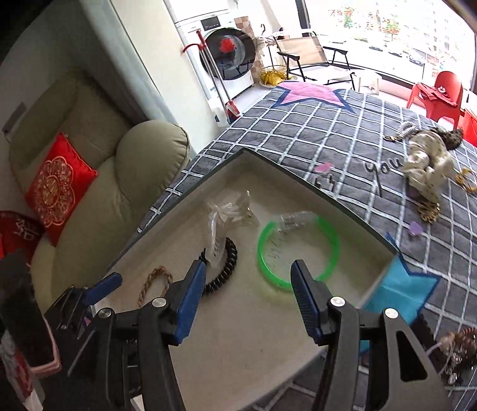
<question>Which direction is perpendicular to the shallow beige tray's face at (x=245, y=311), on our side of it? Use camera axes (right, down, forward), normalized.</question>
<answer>x=-0.28, y=-0.52, z=-0.81</answer>
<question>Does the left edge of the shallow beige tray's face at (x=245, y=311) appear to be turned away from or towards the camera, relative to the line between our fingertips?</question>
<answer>away from the camera</answer>
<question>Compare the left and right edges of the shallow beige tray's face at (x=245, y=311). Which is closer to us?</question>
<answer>the right edge</answer>
